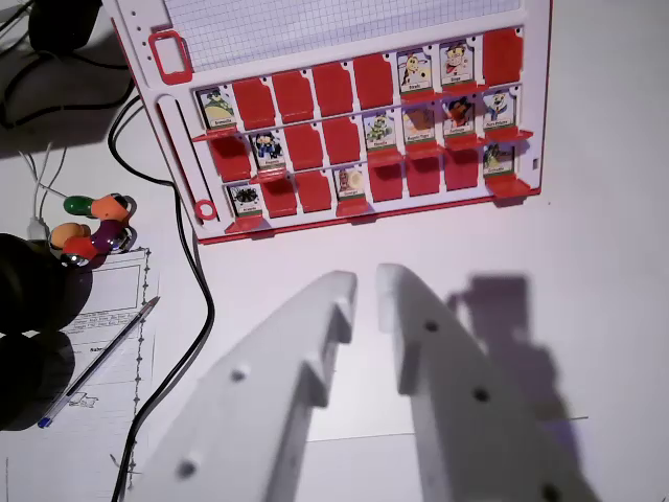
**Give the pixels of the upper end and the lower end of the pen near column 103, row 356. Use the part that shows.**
column 158, row 297 and column 39, row 427

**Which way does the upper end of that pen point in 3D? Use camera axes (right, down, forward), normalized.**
[0.65, -0.75, 0.11]

